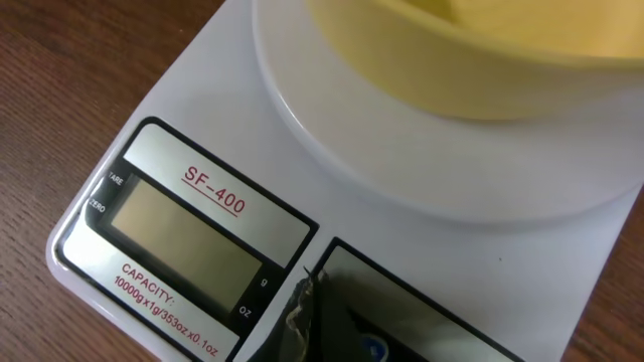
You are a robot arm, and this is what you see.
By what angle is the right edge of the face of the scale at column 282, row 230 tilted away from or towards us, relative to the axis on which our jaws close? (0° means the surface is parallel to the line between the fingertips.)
Towards us by 3 deg.
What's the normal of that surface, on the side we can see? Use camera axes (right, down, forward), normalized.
(-0.06, -0.12, -0.99)
